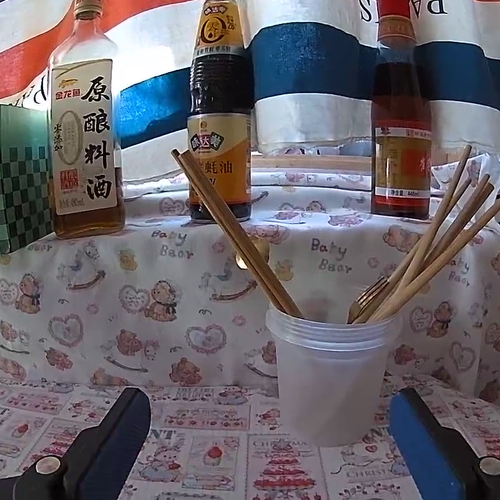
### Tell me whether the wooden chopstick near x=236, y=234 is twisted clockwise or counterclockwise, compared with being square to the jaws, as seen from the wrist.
Counterclockwise

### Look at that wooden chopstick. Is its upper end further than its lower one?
No

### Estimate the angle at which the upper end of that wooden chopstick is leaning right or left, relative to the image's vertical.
34° left

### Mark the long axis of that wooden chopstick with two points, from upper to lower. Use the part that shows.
x=176, y=147 and x=295, y=321

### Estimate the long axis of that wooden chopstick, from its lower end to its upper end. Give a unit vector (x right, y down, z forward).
(-0.54, -0.80, -0.24)

